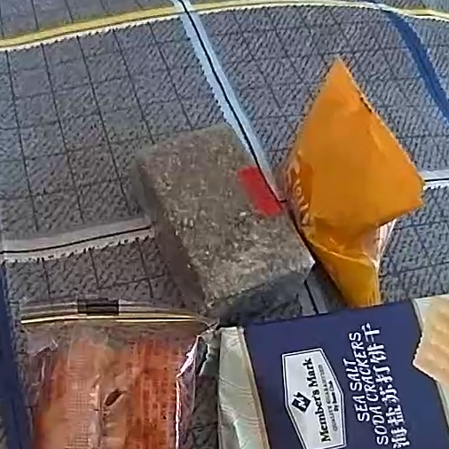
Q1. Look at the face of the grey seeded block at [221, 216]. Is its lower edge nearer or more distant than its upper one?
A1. nearer

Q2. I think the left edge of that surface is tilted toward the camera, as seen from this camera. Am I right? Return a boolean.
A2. true

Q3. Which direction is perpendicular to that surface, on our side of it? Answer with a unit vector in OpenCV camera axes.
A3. (0.15, -0.50, -0.85)

